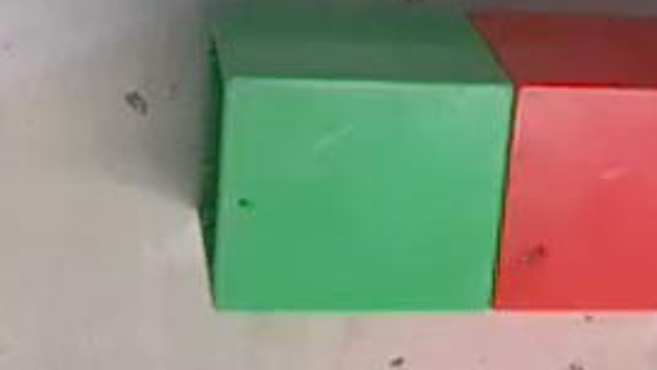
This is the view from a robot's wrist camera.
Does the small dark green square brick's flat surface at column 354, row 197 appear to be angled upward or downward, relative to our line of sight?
down
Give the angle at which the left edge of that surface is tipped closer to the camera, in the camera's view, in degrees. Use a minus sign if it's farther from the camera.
7
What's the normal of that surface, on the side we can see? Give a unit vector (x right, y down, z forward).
(0.10, 0.37, -0.92)
